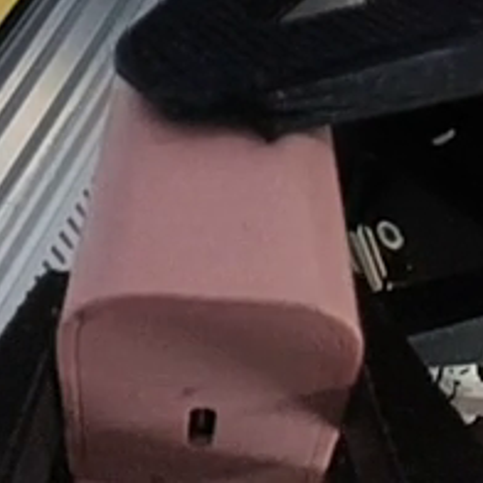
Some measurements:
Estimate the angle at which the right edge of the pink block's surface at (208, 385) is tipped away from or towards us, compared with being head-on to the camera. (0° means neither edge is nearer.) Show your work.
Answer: Normal (right, down, forward): (0.00, 0.70, -0.71)
Result: towards us by 3 degrees
